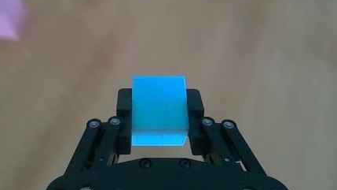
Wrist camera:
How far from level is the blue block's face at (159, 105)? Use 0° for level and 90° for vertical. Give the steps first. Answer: Normal (right, down, forward): x=0.04, y=-0.47, z=-0.88
Up: x=0.12, y=-0.43, z=-0.90
Result: 5°
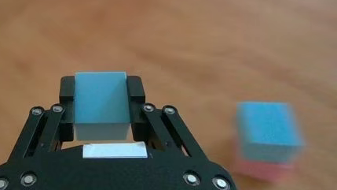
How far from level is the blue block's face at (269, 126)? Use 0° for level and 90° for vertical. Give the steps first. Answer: Normal (right, down, forward): x=0.05, y=-0.53, z=-0.85
Up: x=0.08, y=-0.51, z=-0.86
Result: 2°
